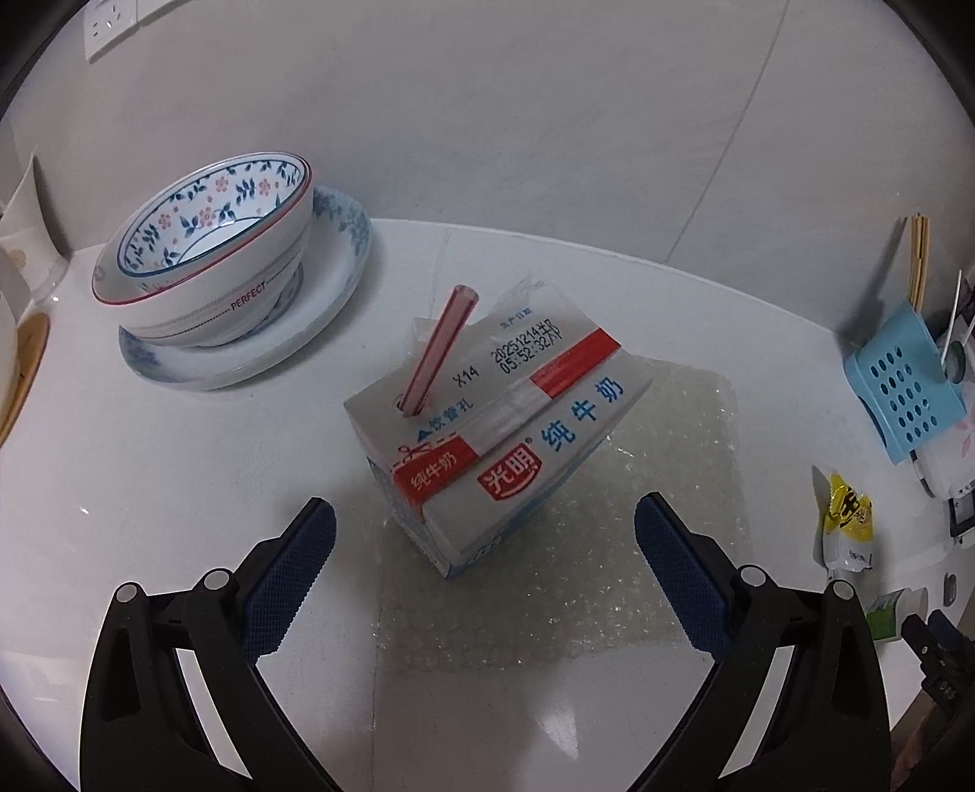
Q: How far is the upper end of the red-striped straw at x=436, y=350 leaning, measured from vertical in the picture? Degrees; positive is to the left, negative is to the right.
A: -26
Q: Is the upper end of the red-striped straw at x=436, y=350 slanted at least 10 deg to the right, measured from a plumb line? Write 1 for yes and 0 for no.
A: 1
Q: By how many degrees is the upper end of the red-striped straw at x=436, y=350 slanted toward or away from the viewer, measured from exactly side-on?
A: Toward the viewer by 31 deg.
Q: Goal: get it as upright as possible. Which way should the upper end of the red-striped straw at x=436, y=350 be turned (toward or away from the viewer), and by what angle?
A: Turn it toward the viewer by 20 deg.
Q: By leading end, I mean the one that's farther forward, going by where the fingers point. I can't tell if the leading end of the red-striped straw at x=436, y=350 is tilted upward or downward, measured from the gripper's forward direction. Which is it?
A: Downward.
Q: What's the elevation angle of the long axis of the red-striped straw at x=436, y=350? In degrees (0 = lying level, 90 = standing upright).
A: 61 deg.
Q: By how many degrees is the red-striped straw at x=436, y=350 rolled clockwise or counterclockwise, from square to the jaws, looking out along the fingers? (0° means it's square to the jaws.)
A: Clockwise by 28 deg.
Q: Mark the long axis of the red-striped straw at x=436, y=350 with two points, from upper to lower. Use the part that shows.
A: x=468, y=287 and x=405, y=415
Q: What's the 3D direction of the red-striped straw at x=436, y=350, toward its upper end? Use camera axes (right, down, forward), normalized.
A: (0.45, -0.71, -0.54)
